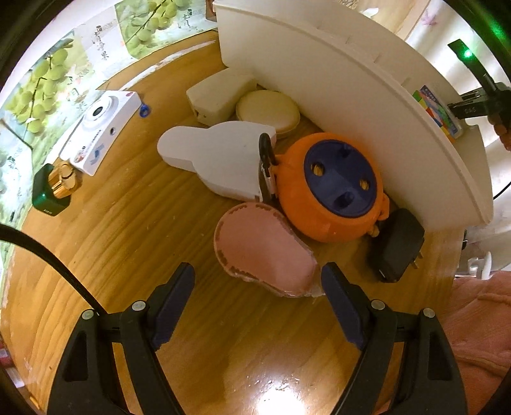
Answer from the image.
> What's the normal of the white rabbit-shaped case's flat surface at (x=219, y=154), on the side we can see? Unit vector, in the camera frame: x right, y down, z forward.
x=-0.04, y=-0.28, z=-0.96
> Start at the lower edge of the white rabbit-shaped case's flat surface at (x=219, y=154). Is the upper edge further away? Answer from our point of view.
yes
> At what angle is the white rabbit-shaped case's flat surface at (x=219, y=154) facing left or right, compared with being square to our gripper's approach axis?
left by 3 deg
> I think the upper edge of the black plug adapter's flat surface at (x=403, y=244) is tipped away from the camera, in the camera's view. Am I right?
yes
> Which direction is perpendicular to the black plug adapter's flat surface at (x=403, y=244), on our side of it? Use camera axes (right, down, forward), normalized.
x=-0.04, y=-0.36, z=-0.93
